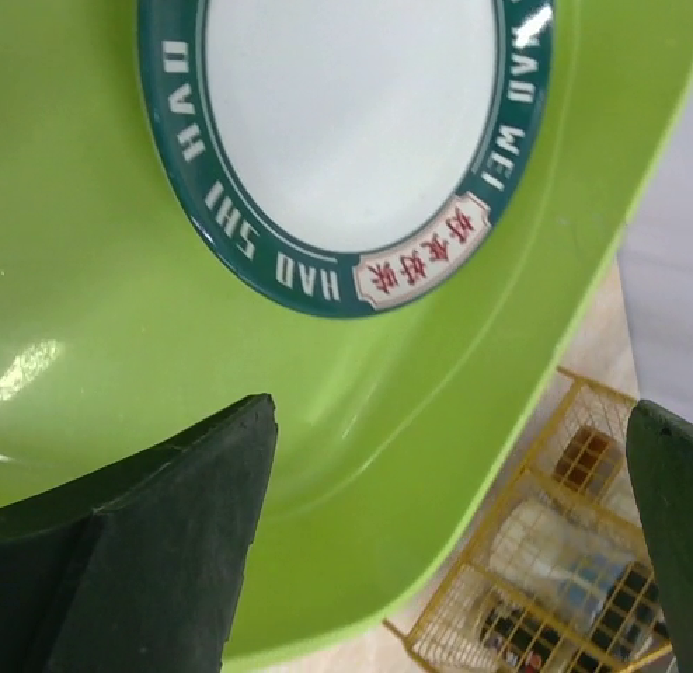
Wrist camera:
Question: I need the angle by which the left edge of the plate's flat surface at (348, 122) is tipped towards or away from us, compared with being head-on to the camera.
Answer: 39 degrees towards us

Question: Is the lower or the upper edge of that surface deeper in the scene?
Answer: the lower edge

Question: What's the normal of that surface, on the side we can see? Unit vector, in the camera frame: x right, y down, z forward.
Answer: x=0.63, y=0.35, z=-0.70

